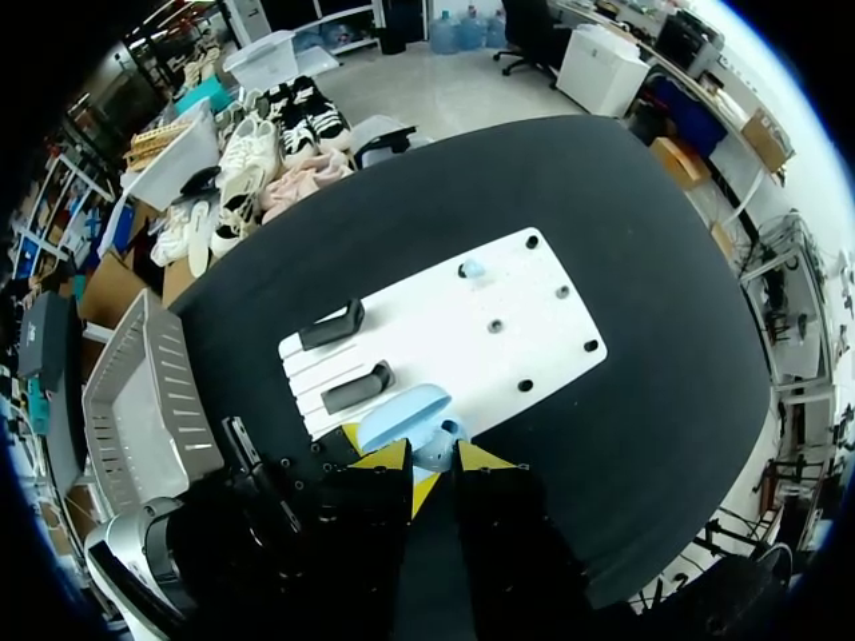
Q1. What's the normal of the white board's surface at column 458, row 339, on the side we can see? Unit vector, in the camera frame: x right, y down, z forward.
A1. (-0.04, -0.25, -0.97)

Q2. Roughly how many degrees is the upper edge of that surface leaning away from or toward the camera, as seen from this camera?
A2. 11 degrees away from the camera

